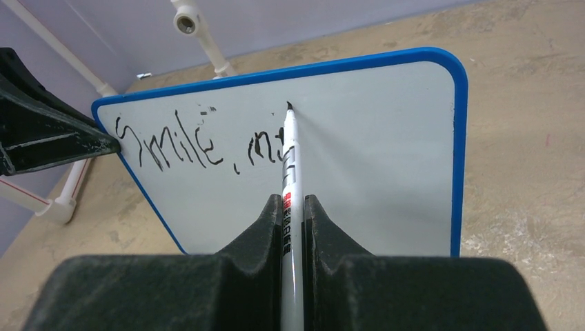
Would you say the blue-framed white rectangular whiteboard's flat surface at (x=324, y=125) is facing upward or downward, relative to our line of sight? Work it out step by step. Normal (right, down, forward): [-0.34, 0.59, -0.73]
Result: down
